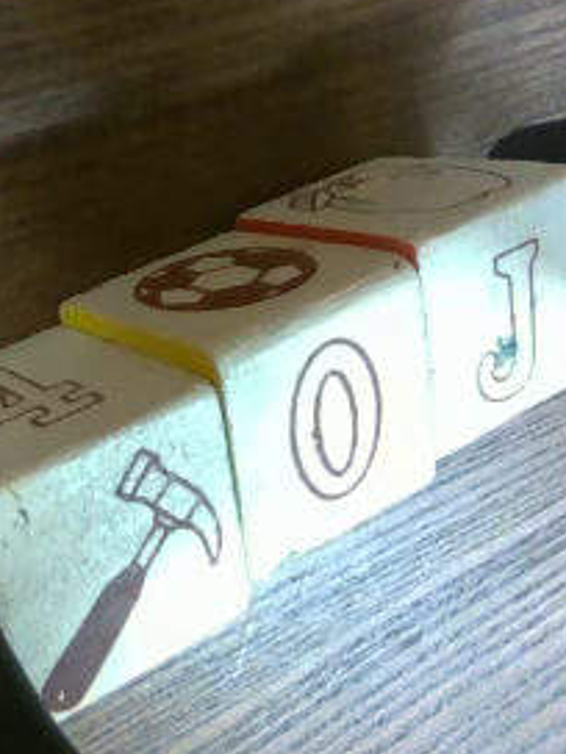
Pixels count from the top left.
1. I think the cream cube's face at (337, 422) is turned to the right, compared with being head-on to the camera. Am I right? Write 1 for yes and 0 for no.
1
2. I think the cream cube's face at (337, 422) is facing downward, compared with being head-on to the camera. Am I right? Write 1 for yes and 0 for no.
1
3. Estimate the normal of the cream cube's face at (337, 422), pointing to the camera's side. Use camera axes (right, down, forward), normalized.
x=0.71, y=0.19, z=-0.68
